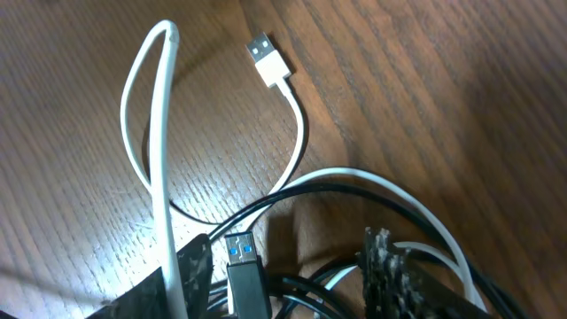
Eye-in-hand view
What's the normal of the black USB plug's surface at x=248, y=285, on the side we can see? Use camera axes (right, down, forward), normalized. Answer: (0.02, 0.08, -1.00)
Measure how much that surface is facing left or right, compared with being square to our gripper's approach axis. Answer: Right by 1 degree
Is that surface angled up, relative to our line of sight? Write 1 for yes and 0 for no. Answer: 0
